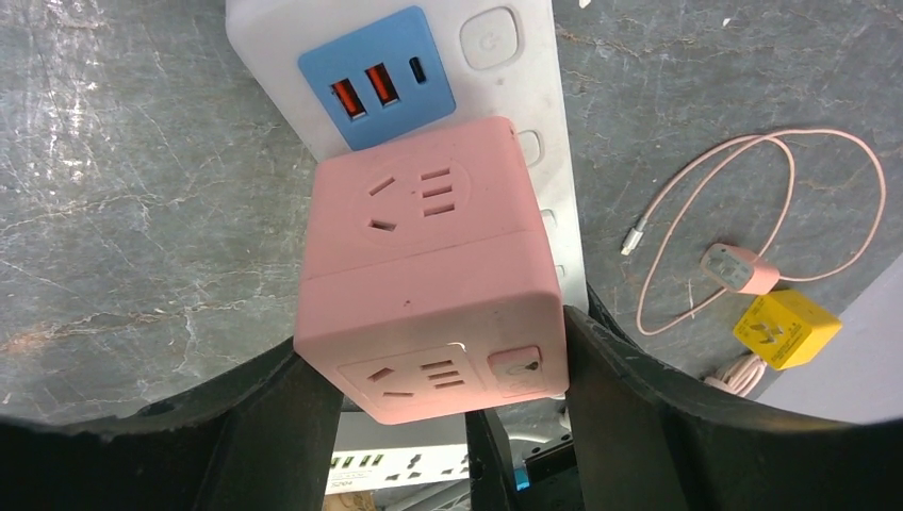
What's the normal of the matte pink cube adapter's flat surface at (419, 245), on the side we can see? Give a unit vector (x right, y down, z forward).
(-0.21, -0.61, -0.77)
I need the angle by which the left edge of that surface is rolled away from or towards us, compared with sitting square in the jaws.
12 deg away.
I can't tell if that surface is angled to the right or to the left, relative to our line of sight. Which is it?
Left.
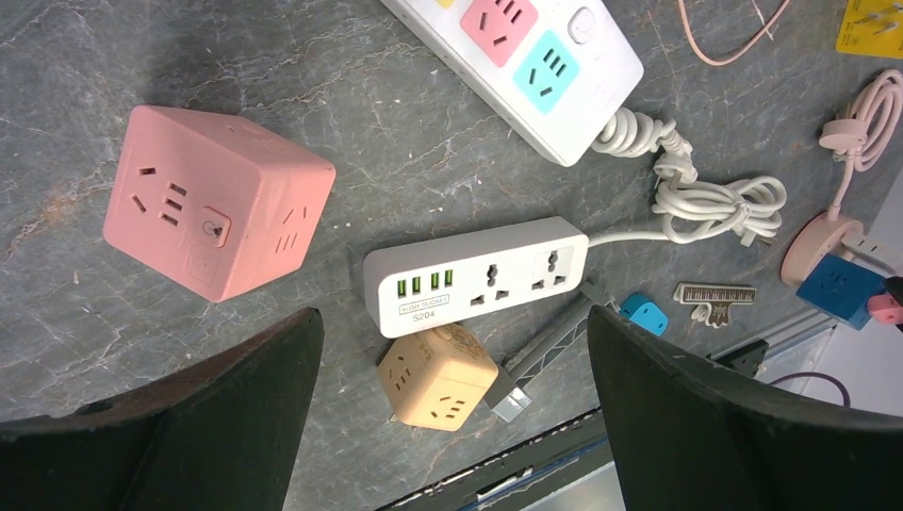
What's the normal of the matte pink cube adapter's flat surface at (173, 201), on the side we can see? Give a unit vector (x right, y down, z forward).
(-0.21, 0.18, -0.96)
